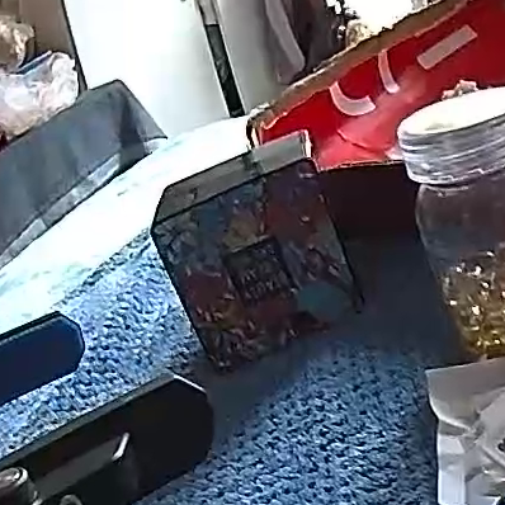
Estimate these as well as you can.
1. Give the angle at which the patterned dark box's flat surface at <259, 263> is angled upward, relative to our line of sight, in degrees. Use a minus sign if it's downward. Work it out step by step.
Normal (right, down, forward): x=0.02, y=0.35, z=-0.94
Result: -21
